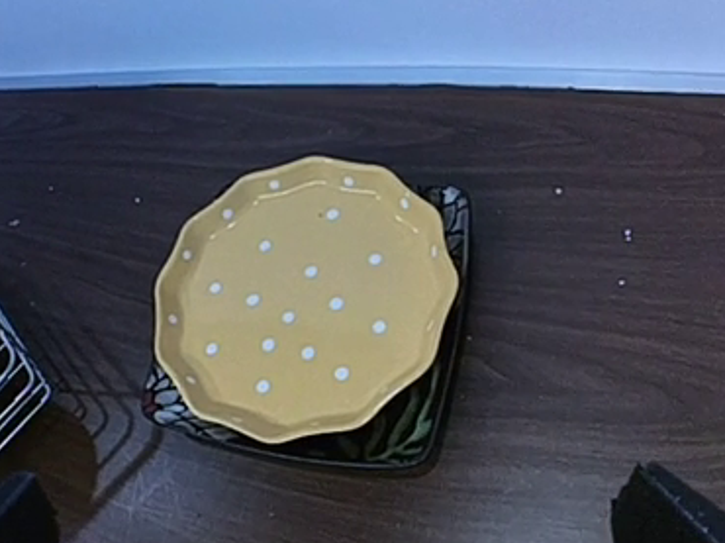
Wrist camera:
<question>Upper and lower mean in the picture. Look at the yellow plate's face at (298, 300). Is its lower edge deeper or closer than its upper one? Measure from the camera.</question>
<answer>closer</answer>
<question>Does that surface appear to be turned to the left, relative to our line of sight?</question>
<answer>yes</answer>
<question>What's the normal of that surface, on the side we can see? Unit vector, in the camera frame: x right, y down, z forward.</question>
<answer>(-0.22, -0.46, -0.86)</answer>
